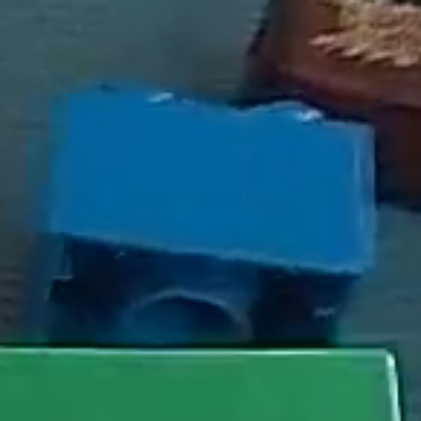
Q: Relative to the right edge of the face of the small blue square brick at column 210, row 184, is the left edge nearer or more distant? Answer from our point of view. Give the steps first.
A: Normal (right, down, forward): (0.14, -0.62, -0.77)
Result: Nearer
